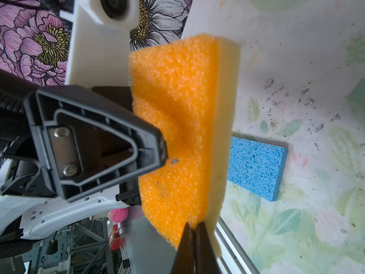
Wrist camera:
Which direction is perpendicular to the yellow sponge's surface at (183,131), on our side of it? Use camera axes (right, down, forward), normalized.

[-0.69, 0.15, -0.71]

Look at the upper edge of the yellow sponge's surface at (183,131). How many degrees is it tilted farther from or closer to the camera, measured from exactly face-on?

10 degrees closer to the camera.

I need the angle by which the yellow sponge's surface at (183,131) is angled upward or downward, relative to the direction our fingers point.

16 degrees upward.

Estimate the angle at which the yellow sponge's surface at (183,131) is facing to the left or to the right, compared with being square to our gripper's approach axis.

41 degrees to the left.

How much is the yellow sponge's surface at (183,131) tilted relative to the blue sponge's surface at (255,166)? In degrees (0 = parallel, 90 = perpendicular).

19 degrees.

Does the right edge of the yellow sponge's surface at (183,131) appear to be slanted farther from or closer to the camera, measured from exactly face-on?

Closer to the camera.

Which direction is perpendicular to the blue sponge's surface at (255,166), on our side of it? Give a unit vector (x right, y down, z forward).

[-0.83, -0.11, -0.55]

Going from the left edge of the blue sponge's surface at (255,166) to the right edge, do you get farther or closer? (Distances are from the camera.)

Closer.

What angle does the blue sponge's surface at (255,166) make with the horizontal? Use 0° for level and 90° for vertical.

1 degree.

